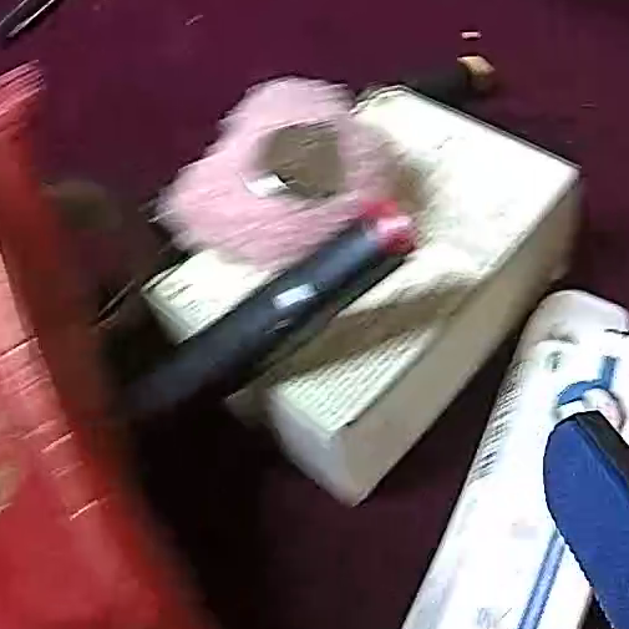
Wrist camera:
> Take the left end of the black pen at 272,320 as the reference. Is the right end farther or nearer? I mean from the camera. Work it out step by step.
Ends: right 412,217; left 129,420
Axis, left to right (right, down, forward): (0.78, -0.56, -0.26)
Result: Nearer.
